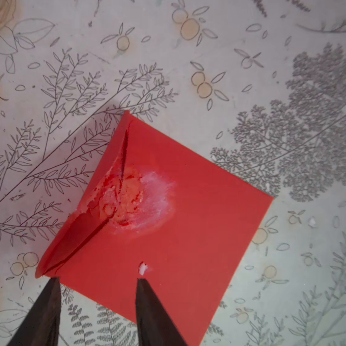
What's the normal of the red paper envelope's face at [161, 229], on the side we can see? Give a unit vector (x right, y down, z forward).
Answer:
(0.35, 0.08, -0.93)
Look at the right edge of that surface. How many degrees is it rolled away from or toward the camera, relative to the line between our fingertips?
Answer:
2° away from the camera
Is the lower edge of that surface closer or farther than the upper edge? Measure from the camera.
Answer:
farther
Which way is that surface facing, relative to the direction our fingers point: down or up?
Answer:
up
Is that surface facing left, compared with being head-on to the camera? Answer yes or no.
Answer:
no
